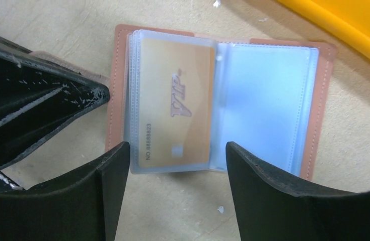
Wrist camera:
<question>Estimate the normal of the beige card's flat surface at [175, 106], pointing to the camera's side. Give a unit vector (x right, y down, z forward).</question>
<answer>(0.32, 0.11, -0.94)</answer>
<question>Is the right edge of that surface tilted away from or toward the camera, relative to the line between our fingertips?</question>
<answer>Away.</answer>
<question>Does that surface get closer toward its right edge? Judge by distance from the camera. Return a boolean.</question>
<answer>False</answer>
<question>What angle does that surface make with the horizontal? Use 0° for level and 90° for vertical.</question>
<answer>25°.</answer>
